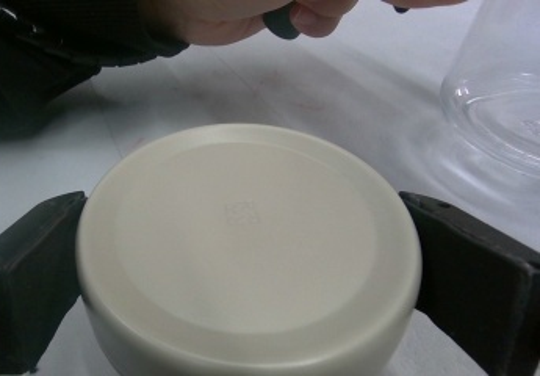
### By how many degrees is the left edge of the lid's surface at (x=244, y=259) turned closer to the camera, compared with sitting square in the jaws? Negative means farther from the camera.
-2

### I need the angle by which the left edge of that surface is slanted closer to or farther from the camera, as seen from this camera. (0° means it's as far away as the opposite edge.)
closer by 4°

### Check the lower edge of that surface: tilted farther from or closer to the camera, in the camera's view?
closer

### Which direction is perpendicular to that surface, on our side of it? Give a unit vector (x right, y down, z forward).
[0.11, -0.69, -0.72]

